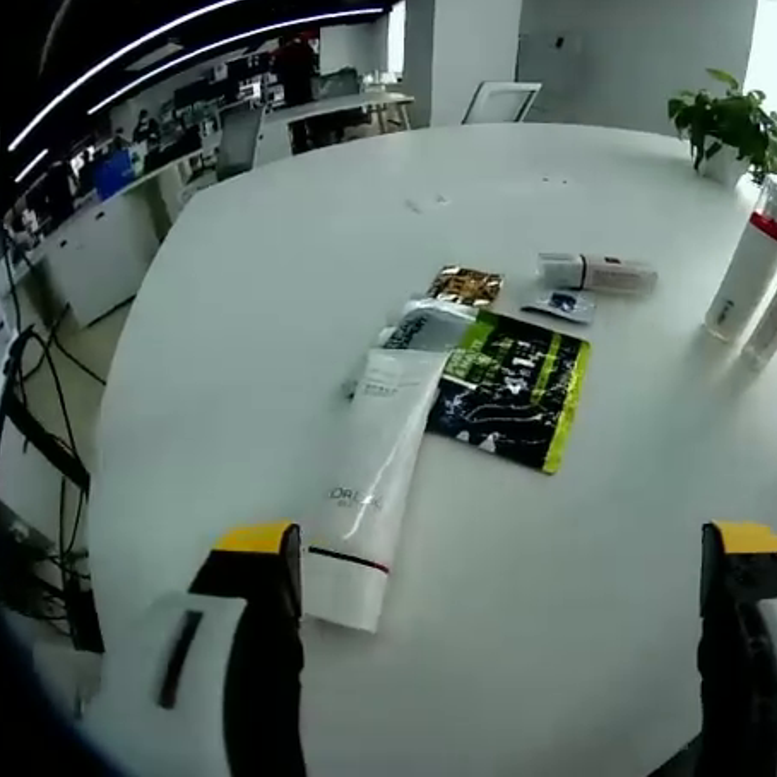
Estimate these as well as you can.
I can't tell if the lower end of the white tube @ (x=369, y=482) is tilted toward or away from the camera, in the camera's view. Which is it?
Toward the camera.
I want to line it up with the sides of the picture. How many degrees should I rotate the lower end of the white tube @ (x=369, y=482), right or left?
Turn it right by 15 degrees.
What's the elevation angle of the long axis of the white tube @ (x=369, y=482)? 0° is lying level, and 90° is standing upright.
6 degrees.
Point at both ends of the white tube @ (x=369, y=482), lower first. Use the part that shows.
(x=338, y=623) and (x=412, y=341)
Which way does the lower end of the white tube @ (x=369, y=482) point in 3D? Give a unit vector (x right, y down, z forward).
(-0.25, 0.70, -0.66)
